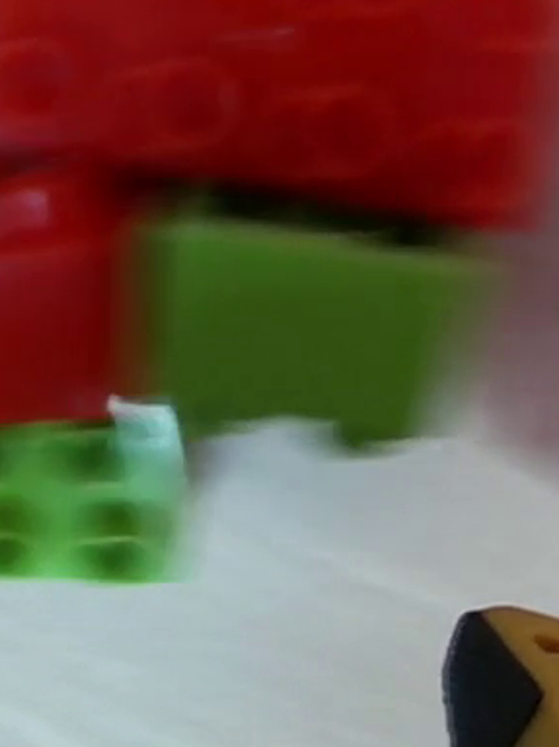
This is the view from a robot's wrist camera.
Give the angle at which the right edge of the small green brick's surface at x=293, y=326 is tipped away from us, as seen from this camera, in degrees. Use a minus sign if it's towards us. -1
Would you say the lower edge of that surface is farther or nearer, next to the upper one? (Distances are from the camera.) Farther
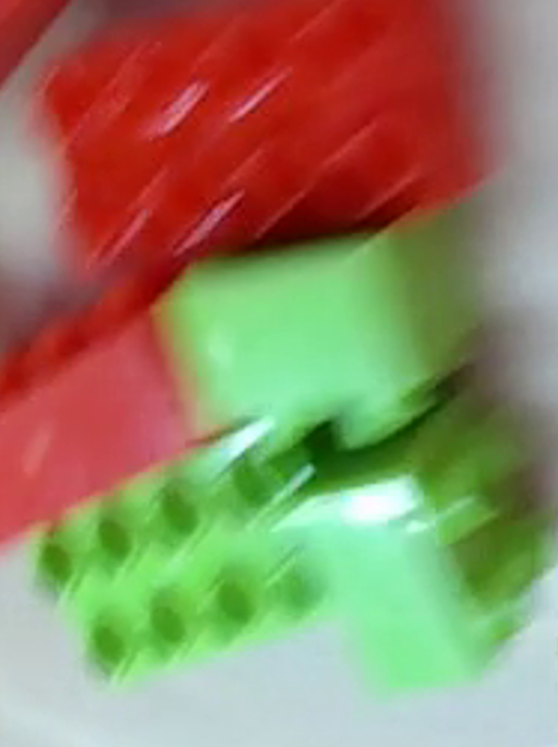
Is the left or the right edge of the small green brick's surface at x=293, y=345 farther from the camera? Left
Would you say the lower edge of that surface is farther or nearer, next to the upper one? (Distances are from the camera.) Farther
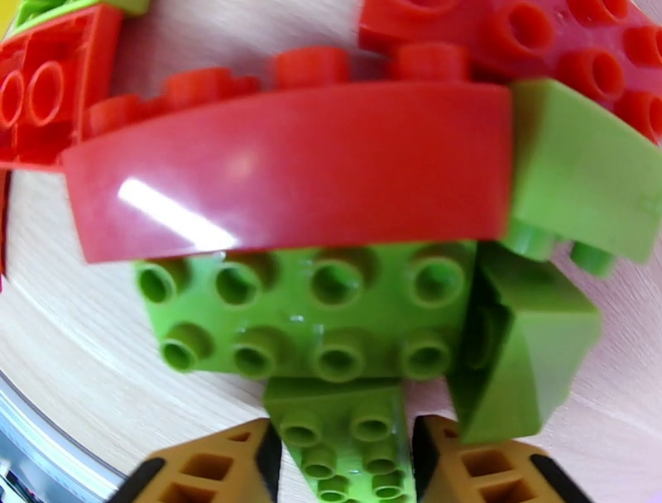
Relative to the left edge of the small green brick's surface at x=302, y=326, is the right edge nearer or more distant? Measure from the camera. Nearer
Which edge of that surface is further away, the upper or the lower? Lower
